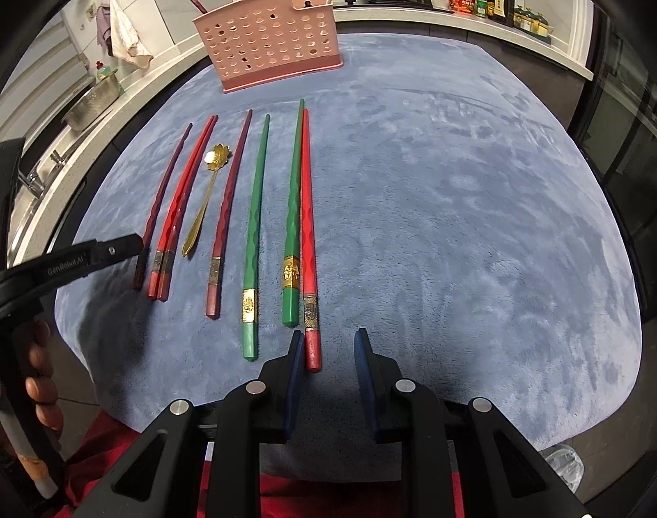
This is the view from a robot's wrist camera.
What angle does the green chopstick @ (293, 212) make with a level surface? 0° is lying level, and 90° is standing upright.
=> 0°
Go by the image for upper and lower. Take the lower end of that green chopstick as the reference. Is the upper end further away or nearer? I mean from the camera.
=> Further away
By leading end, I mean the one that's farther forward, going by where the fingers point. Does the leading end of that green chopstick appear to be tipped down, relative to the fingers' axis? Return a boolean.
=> False
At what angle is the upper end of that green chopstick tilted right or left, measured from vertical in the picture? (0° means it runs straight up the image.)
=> 3° right
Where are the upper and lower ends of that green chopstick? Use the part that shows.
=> (301, 99) and (290, 327)
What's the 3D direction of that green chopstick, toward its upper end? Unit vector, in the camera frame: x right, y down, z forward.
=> [-0.04, -0.88, 0.47]
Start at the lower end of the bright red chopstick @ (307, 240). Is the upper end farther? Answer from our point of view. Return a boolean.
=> True
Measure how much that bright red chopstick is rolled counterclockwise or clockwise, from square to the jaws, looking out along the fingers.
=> 6° counterclockwise
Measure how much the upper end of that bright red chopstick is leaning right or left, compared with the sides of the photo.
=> 2° left
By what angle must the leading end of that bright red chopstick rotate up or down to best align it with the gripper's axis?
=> Turn it 50° down
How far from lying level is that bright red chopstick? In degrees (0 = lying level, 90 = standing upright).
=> 1°
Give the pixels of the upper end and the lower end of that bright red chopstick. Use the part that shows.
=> (305, 109) and (314, 372)
